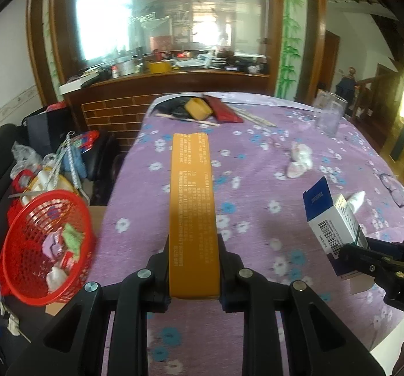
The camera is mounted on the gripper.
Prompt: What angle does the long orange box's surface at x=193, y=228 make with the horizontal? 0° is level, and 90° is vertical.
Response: 15°

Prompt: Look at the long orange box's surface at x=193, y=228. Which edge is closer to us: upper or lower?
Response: the lower edge

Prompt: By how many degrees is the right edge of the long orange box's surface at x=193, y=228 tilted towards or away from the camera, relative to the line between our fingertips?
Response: 5° away from the camera

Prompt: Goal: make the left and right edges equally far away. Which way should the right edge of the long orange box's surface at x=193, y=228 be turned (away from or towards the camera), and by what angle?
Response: turn it 6° towards the camera

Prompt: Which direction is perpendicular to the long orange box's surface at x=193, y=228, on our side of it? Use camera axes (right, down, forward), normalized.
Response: (0.14, -0.48, -0.87)

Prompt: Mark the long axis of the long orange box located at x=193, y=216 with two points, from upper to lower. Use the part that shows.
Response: x=190, y=133 and x=196, y=299

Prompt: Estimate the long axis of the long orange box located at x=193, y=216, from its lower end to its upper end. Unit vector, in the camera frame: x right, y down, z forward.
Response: (-0.06, -0.88, 0.47)

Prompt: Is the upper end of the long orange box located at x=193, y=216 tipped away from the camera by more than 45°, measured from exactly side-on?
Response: no

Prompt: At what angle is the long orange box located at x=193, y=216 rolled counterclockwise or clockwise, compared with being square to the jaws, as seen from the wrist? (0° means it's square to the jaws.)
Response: 3° counterclockwise

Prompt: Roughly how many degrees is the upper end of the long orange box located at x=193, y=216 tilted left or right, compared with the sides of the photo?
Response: 2° left

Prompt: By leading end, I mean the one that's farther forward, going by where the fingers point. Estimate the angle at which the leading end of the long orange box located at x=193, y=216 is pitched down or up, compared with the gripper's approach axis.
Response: 48° up

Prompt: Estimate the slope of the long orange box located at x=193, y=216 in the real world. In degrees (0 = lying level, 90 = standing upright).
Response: 14°

